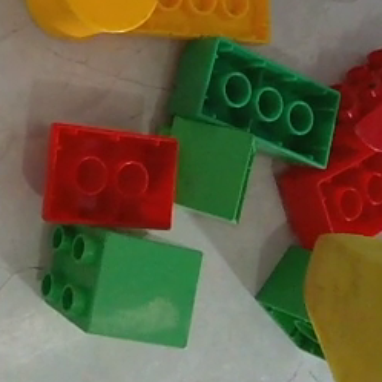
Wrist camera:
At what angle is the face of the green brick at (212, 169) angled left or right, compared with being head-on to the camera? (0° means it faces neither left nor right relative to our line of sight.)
Left by 5°
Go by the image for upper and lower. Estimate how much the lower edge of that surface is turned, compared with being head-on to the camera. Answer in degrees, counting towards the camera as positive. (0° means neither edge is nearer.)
6
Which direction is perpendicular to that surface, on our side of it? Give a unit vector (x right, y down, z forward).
(-0.12, -0.08, -0.99)
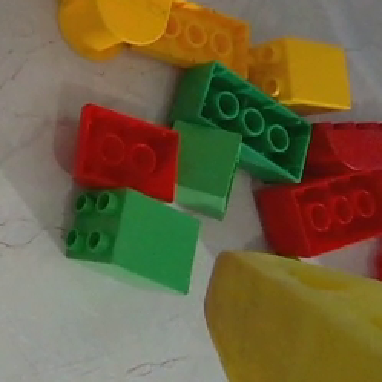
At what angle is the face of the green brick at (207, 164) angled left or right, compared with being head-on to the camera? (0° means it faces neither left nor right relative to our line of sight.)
Right by 1°
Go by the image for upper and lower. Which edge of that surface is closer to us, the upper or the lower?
Lower
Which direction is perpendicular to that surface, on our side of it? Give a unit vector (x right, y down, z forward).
(0.00, -0.33, -0.95)
